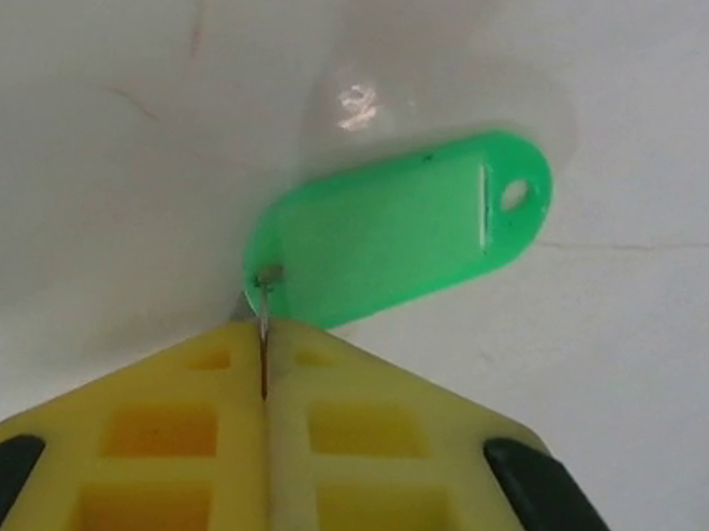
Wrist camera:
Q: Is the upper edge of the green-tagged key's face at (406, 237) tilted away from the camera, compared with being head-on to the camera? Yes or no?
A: no
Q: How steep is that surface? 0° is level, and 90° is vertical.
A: 1°
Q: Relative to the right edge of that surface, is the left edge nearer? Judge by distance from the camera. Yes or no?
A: yes
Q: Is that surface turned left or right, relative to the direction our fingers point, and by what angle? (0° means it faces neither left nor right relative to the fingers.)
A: right by 17°
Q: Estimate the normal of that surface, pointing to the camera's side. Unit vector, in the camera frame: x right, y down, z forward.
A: (0.39, 0.53, -0.75)
